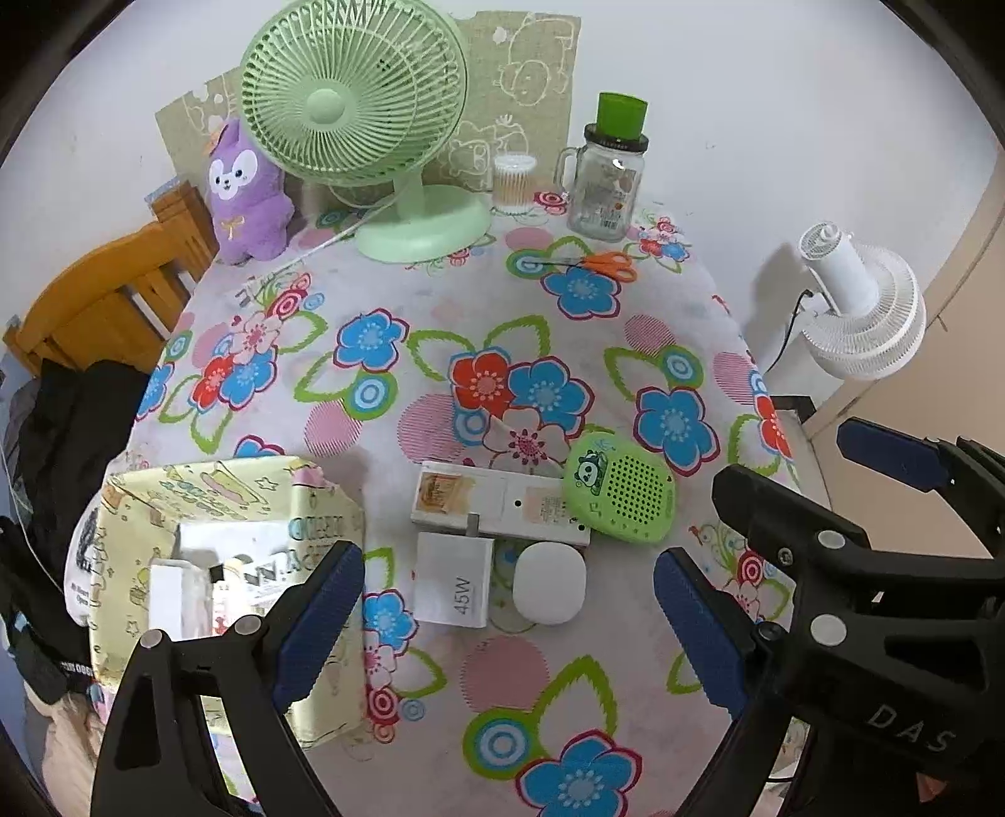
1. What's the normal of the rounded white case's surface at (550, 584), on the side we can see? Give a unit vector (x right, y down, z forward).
[0.01, -0.48, -0.88]
